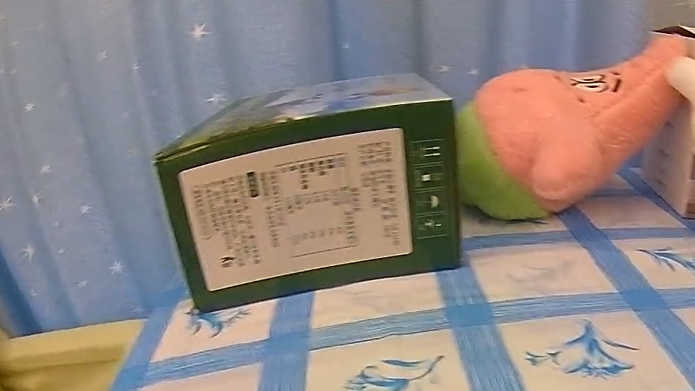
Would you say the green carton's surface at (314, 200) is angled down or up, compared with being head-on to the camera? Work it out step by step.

Normal (right, down, forward): x=-0.02, y=0.25, z=-0.97
Result: Down.

